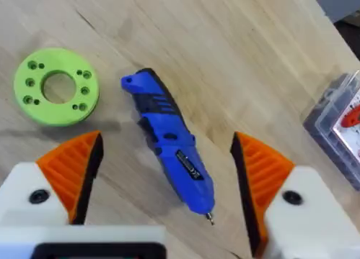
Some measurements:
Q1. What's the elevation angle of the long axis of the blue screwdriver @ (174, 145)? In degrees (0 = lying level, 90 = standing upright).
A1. 8 degrees

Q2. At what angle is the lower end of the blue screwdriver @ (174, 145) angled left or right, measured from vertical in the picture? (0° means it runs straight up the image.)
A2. 24 degrees right

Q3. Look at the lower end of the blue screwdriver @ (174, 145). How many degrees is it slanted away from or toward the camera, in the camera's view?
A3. 5 degrees away from the camera

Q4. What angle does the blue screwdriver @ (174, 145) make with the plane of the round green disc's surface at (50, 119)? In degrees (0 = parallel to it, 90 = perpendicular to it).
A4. 9 degrees

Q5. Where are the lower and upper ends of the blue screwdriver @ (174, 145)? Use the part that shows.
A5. (210, 225) and (140, 69)

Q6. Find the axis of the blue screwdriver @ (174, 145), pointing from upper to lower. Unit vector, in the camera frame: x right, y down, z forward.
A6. x=0.41, y=0.91, z=0.03

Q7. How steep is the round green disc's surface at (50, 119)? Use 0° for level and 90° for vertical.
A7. 1 degree

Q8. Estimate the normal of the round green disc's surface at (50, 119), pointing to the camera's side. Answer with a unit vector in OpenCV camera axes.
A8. x=0.39, y=0.02, z=-0.92

